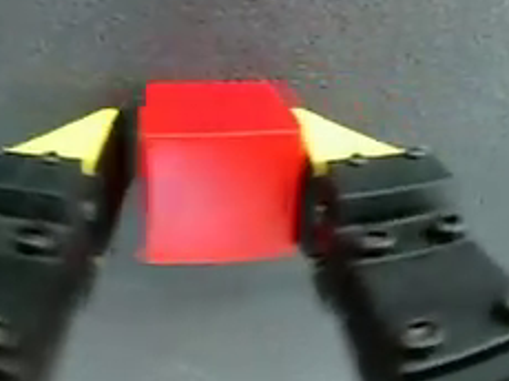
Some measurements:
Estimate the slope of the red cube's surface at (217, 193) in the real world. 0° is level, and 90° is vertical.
3 degrees.
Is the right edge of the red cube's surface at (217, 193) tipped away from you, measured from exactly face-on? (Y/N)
Y
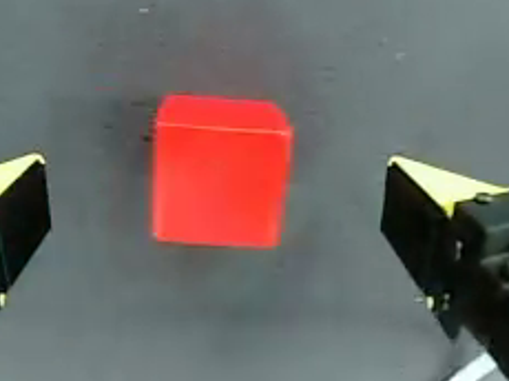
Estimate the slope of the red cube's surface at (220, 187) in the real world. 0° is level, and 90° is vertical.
1 degree.
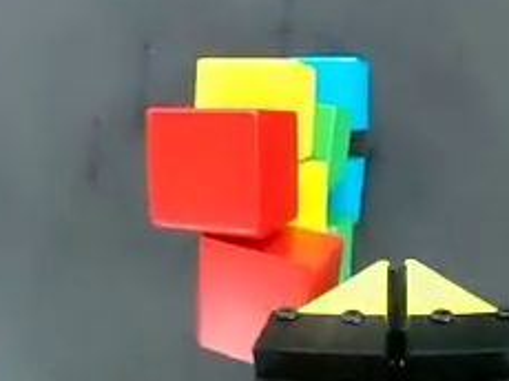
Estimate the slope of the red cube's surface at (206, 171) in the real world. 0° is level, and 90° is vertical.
4 degrees.
